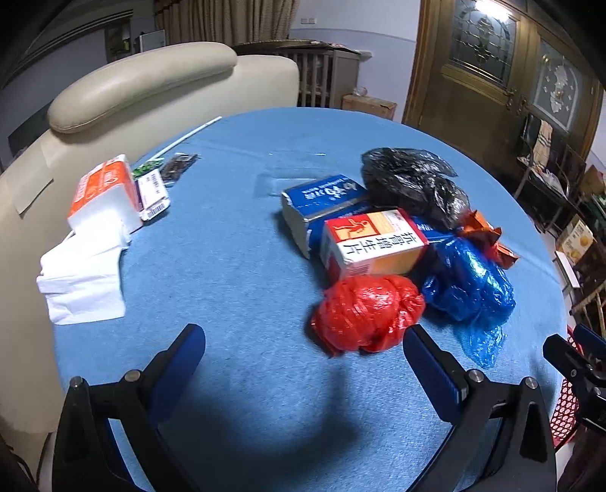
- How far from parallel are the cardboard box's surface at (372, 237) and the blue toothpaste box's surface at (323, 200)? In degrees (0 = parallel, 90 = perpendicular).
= 1°
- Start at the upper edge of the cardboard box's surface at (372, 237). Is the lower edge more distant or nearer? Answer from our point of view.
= Nearer
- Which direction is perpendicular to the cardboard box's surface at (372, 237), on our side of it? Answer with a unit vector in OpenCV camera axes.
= (0.04, -0.68, -0.73)
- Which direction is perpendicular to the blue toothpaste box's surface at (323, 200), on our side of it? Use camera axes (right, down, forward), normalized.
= (0.03, -0.69, -0.72)
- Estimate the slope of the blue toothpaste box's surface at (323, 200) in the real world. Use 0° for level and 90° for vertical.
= 1°
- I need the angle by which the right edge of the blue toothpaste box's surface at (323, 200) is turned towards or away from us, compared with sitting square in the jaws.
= 1° away from us
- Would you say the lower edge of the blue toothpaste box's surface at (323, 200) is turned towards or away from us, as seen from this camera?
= Towards us
